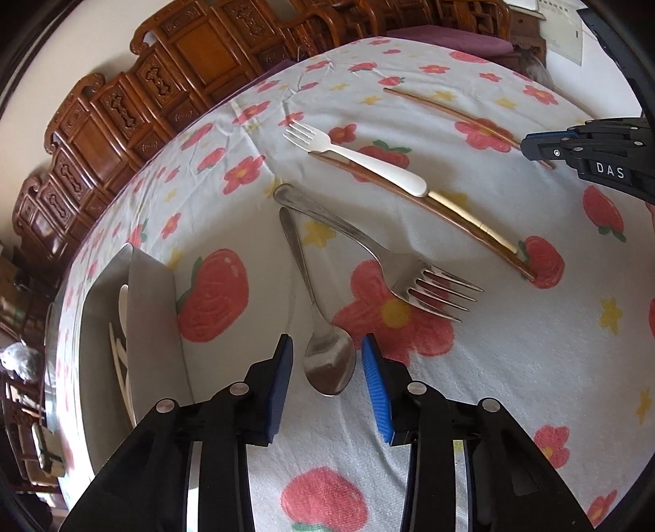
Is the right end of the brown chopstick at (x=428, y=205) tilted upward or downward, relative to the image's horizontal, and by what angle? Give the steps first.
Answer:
Ends: right (x=536, y=275); left (x=309, y=152)
Result: 29° downward.
